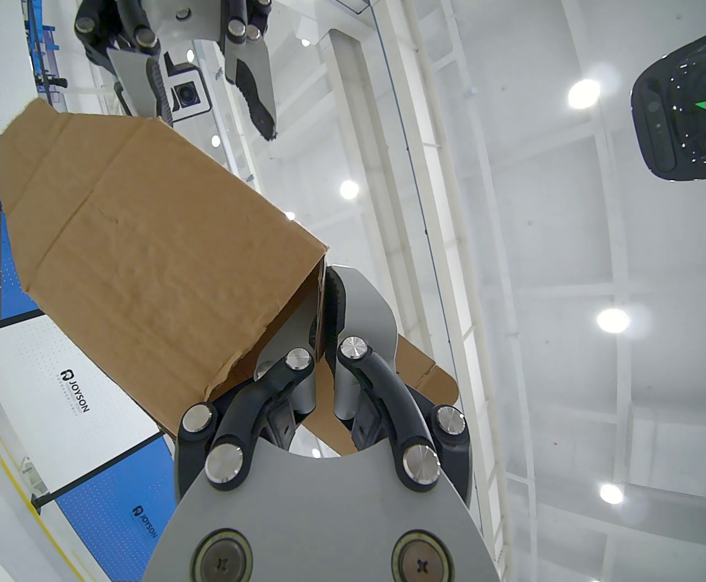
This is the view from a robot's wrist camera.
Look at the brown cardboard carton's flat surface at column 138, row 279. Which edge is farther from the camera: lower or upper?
the upper edge
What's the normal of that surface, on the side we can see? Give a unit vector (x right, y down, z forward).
[-0.03, -0.17, -0.98]
